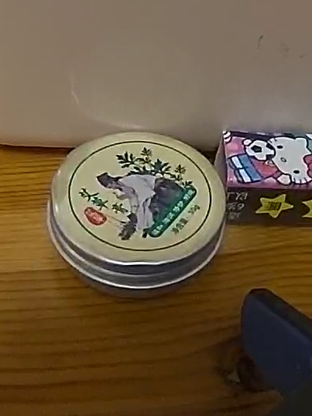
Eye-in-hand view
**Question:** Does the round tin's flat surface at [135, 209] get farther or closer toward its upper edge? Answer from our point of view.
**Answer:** farther

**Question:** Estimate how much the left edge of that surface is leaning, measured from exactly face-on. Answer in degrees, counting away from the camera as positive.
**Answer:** -6

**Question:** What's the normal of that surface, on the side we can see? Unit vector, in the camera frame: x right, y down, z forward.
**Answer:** [0.10, -0.61, -0.78]

